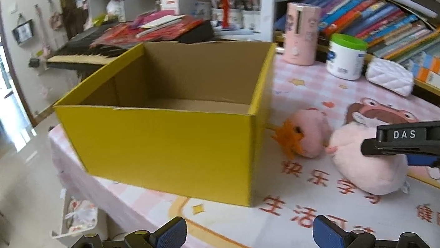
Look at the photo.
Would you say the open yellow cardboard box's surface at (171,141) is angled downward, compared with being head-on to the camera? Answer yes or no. Yes.
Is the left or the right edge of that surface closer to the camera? Right.
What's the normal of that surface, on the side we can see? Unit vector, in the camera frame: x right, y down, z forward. x=-0.26, y=0.58, z=-0.77
